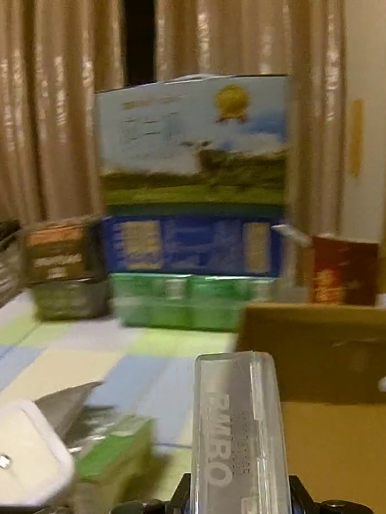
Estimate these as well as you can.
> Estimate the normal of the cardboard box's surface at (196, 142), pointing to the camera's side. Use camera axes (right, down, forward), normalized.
(-0.31, 0.33, -0.89)
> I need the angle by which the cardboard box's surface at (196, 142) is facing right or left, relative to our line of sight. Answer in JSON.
{"direction": "left", "degrees": 18}
